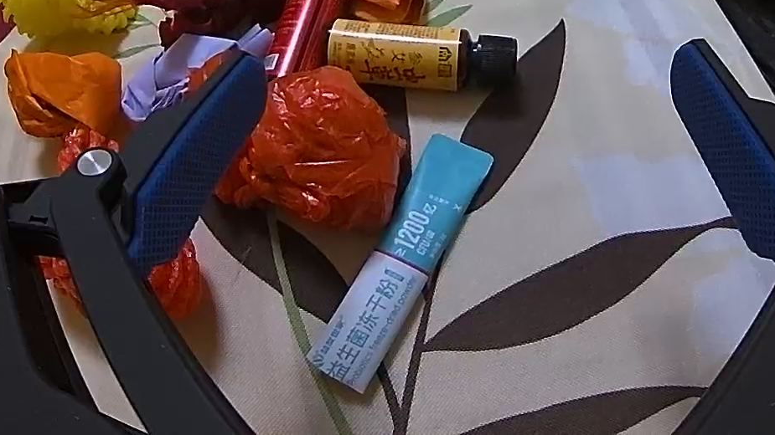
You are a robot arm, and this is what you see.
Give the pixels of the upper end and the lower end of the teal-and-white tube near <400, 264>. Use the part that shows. <467, 143> and <329, 378>
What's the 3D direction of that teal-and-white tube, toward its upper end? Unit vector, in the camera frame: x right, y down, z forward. x=0.49, y=-0.83, z=0.26
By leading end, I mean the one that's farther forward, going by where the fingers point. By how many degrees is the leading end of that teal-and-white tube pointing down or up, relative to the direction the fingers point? up by 20°
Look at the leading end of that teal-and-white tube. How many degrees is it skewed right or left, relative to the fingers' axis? right by 26°
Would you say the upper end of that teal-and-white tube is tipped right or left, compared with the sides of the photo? right
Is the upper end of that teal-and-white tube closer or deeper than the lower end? deeper
